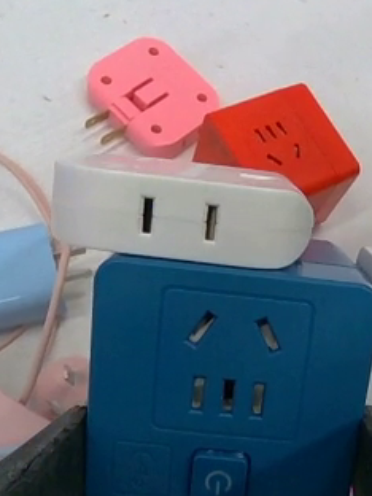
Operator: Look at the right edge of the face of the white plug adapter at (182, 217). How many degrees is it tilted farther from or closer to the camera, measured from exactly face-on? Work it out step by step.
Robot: Normal (right, down, forward): (0.01, 0.28, -0.96)
Result: 0°
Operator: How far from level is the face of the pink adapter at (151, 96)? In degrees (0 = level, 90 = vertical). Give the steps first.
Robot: Normal (right, down, forward): (0.14, -0.43, -0.89)
Up: (0.15, -0.44, -0.88)
Result: 1°
